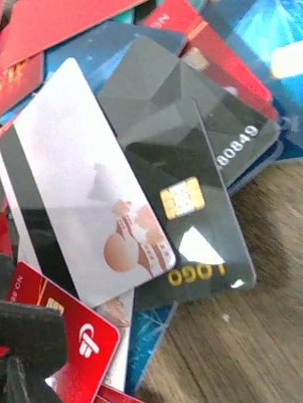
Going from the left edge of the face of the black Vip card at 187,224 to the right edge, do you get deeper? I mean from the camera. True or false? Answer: false
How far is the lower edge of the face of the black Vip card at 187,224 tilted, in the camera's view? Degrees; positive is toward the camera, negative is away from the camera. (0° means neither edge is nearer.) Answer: 6
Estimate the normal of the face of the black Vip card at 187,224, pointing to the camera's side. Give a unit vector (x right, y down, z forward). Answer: [-0.41, -0.15, -0.90]
